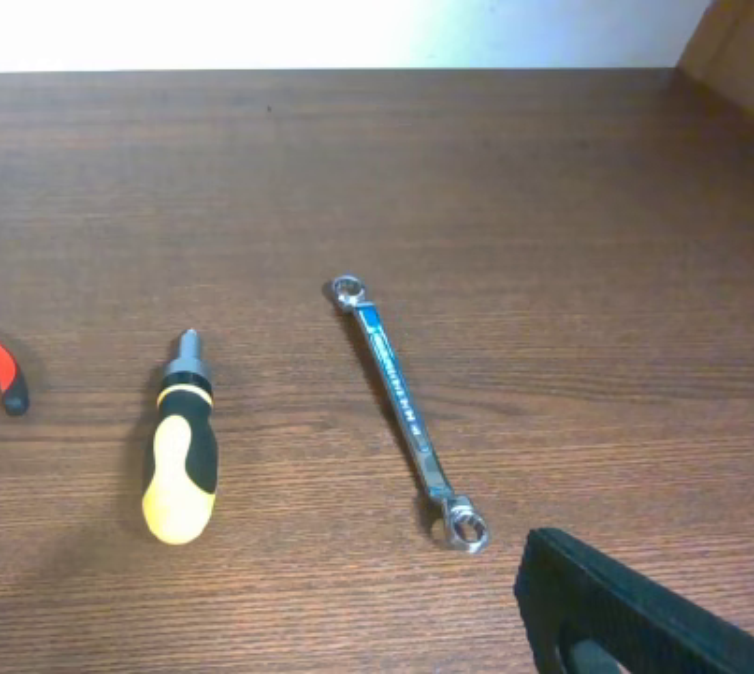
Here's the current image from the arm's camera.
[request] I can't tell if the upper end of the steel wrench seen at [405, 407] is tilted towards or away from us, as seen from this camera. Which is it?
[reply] away
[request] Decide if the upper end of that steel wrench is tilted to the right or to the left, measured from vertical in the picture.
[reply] left
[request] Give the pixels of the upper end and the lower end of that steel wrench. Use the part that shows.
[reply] [347, 272] and [468, 555]
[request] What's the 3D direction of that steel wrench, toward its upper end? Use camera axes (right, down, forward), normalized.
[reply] x=-0.31, y=-0.75, z=0.59
